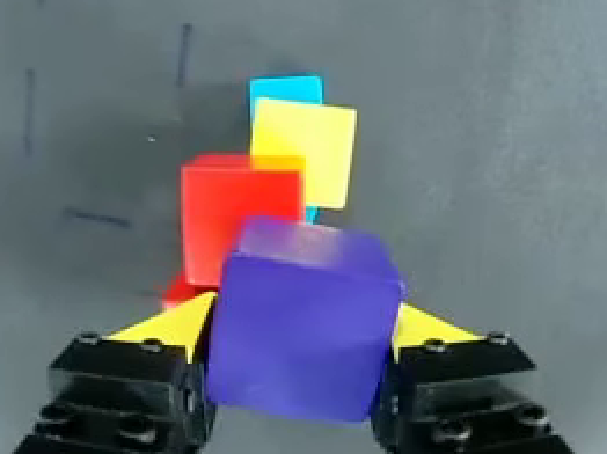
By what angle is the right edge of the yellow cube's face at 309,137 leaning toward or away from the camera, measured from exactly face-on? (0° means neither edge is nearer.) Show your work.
Normal (right, down, forward): [-0.01, 0.28, -0.96]
Result: 0 degrees
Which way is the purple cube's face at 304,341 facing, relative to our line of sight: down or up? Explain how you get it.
Normal (right, down, forward): [-0.06, 0.26, -0.96]
Result: down
